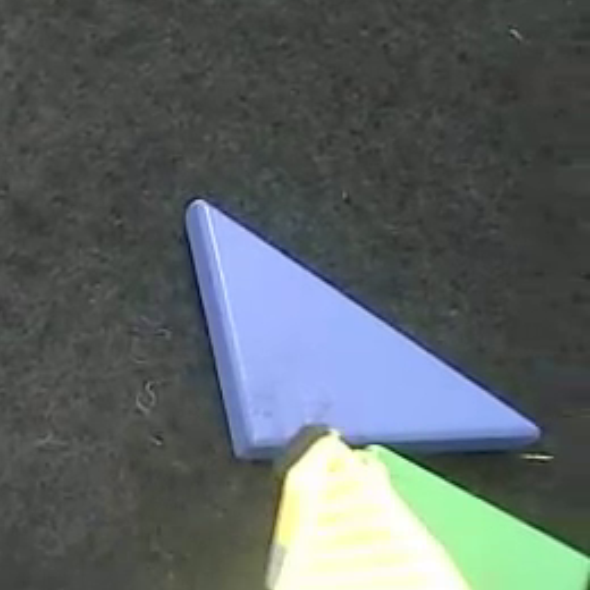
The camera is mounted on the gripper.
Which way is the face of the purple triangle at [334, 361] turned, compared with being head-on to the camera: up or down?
Up

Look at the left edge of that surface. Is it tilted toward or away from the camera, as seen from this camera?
Toward the camera

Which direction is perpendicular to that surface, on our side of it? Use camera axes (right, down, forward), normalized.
(0.33, -0.42, -0.84)

